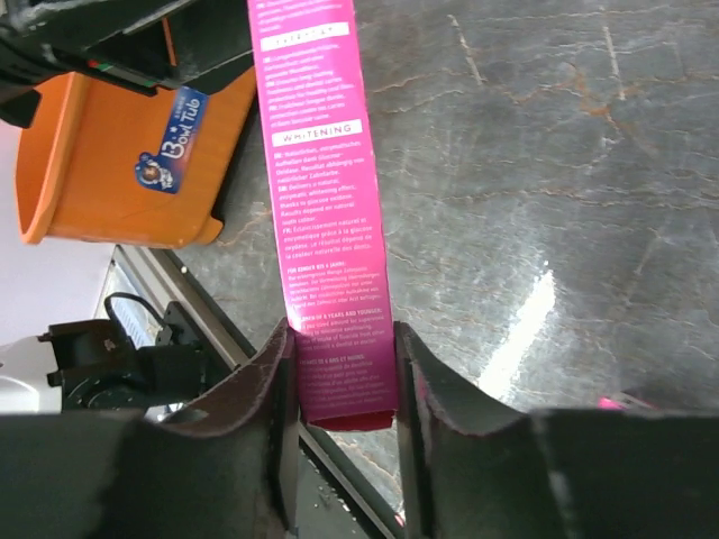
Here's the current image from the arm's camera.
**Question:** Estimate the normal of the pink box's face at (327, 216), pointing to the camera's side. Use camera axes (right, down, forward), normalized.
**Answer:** x=-0.06, y=0.02, z=-1.00

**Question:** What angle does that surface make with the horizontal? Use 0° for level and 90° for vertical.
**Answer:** 38°

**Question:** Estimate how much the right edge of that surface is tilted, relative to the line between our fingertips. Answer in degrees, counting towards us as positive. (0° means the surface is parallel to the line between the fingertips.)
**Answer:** 4

